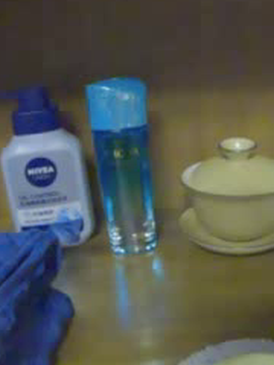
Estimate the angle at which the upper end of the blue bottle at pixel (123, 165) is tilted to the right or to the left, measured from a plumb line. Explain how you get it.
Ends: upper (116, 78); lower (134, 253)
Axis, lower to upper (right, down, forward): (-0.09, -0.92, -0.39)
Up: (-0.12, -0.92, -0.38)
Result: 2 degrees right

